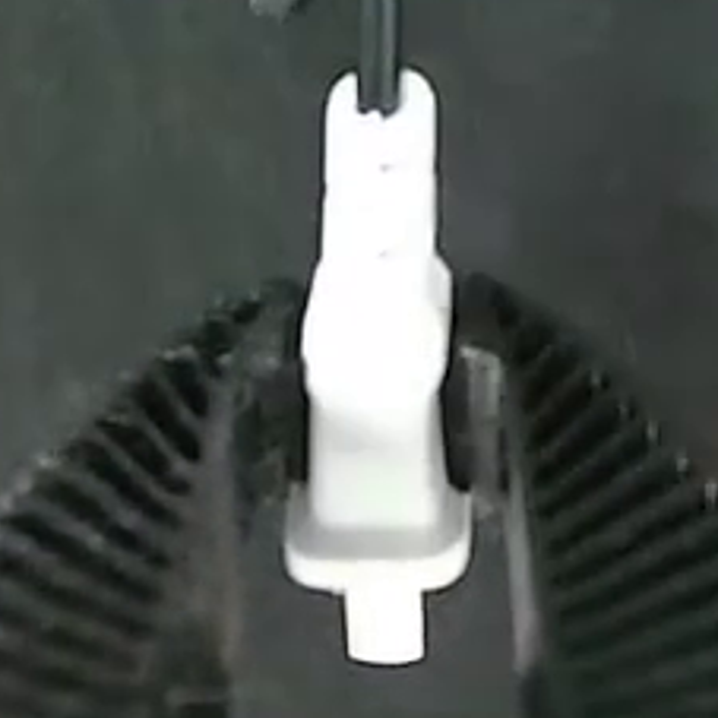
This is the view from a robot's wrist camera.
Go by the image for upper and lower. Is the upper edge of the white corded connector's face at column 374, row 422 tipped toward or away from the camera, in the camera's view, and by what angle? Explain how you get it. Normal (right, down, forward): (-0.07, 0.18, -0.98)
Result: toward by 13°
